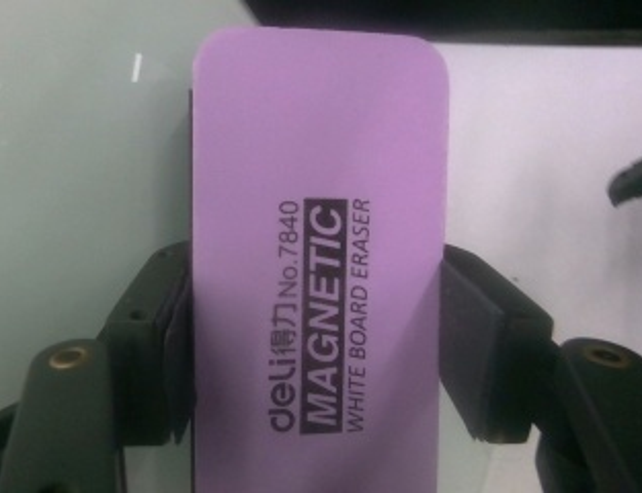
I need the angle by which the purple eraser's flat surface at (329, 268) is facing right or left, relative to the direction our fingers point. 5 degrees right
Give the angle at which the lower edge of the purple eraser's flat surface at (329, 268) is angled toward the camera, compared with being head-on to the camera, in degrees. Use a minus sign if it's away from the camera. -5
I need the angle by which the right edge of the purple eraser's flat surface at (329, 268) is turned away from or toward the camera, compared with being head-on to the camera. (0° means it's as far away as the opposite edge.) 13 degrees away from the camera
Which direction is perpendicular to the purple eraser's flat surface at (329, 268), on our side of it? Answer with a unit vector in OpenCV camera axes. x=0.20, y=0.03, z=-0.98
